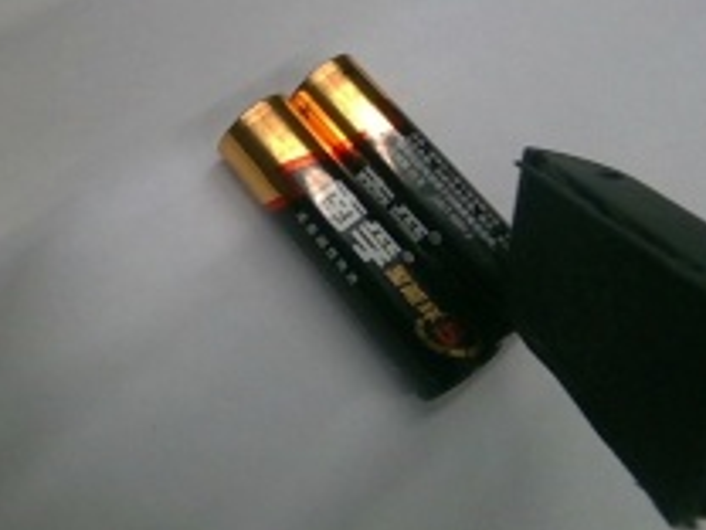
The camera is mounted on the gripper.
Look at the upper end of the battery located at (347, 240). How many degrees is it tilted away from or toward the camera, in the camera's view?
3° away
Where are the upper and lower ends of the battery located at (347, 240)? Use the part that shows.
(242, 115) and (463, 379)
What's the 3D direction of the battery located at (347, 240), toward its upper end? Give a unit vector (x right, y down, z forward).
[-0.63, -0.77, 0.03]
